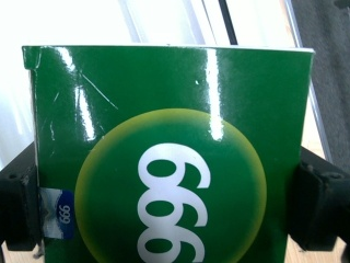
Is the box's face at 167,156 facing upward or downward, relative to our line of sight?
downward

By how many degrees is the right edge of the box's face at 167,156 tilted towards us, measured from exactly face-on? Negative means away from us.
-7

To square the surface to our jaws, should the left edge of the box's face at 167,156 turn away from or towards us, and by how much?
0 deg

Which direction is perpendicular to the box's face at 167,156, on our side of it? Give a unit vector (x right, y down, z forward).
x=0.14, y=0.19, z=-0.97

